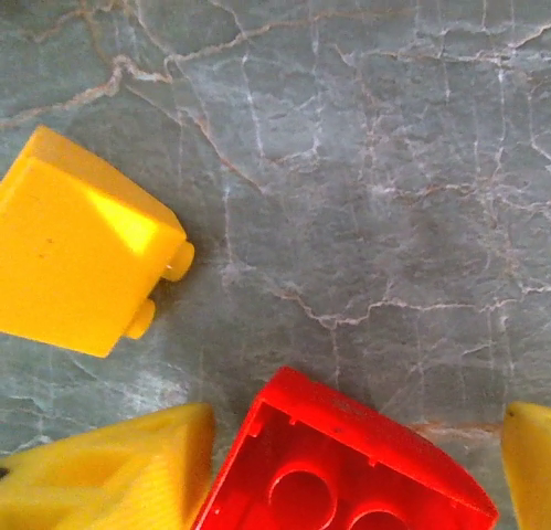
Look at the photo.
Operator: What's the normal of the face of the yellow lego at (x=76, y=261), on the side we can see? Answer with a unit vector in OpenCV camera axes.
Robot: x=0.35, y=0.42, z=-0.83
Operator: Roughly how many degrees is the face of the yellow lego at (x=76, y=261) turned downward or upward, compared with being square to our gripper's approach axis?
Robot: down by 3°
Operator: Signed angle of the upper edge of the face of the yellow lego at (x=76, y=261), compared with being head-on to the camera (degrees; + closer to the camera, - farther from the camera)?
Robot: 25
